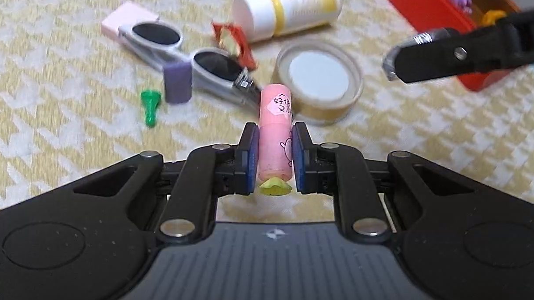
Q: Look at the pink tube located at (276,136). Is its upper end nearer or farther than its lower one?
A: Farther.
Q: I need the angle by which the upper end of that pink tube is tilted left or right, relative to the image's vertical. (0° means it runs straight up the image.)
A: 0 degrees.
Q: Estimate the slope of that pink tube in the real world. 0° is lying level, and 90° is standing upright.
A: 2 degrees.
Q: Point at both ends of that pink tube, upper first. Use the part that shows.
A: (275,83) and (276,188)
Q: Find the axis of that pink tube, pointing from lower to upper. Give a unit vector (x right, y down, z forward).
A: [0.01, -0.87, 0.50]
